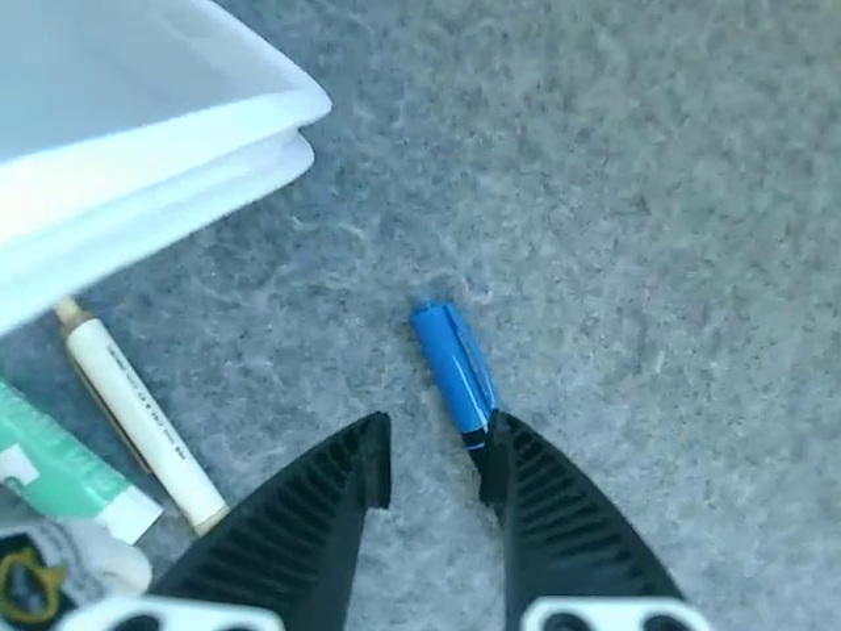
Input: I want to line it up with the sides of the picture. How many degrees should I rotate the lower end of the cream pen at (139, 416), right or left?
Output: turn it 35 degrees left
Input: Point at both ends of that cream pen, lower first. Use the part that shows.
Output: (215, 525) and (59, 301)
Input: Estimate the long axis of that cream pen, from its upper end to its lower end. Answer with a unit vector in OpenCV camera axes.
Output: [0.53, 0.84, 0.08]
